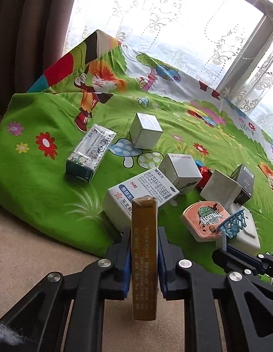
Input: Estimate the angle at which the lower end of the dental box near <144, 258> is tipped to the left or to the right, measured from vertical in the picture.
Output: 0 deg
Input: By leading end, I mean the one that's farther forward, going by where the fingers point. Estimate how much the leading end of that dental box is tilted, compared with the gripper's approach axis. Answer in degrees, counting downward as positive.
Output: -61
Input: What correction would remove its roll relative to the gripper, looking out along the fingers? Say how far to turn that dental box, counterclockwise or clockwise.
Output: turn it CW by 1 deg
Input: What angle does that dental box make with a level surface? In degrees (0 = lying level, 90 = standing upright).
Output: 21 deg
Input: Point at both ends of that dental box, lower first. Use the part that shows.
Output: <144, 320> and <143, 195>
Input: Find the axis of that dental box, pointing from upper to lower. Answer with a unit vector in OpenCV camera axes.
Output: [-0.01, 0.95, -0.31]
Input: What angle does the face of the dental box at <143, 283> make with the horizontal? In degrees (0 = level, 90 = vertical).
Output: 29 deg
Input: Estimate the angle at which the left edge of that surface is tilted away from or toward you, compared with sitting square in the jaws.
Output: away by 1 deg
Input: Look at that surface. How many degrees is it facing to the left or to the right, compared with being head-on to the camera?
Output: 0 deg
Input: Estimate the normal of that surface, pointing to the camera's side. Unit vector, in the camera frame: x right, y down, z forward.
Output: [-0.04, -0.34, -0.94]
